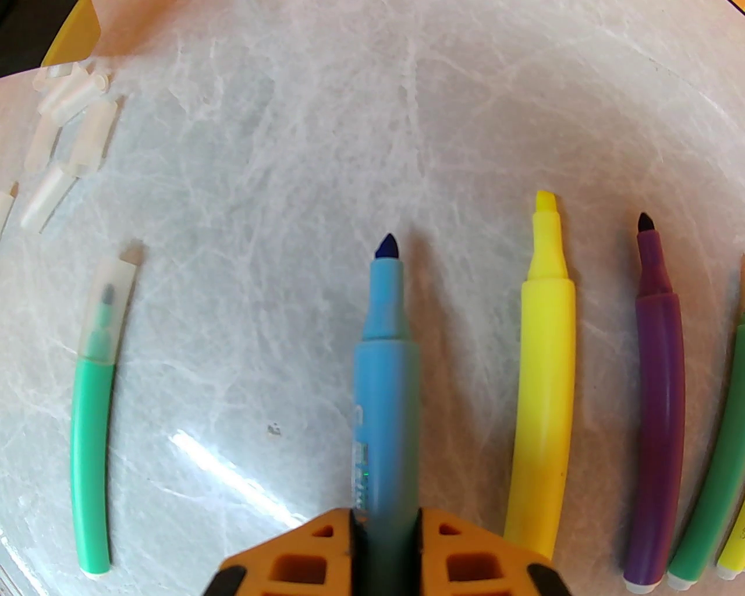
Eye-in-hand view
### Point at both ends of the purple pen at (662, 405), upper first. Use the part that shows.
(639, 213) and (635, 593)

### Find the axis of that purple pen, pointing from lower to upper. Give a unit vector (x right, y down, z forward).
(-0.05, -0.98, 0.18)

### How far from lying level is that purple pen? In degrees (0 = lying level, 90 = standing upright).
1 degree

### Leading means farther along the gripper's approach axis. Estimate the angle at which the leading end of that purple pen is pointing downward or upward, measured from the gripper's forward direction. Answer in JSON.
{"direction": "up", "degrees": 55}

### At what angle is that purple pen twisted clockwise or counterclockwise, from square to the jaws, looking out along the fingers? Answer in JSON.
{"direction": "CCW", "degrees": 3}

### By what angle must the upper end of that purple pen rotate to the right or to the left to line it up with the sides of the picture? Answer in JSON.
{"turn": "none", "degrees": 0}

